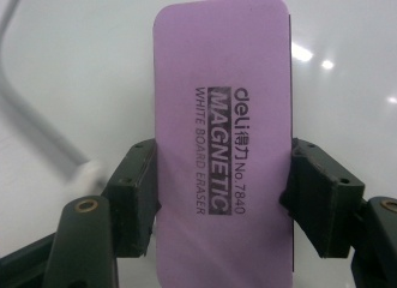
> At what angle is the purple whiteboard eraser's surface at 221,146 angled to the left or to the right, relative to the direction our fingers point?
9 deg left.
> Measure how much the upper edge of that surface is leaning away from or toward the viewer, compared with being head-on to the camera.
6 deg toward.
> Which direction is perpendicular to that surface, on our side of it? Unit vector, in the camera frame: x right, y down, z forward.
[-0.14, 0.09, -0.99]
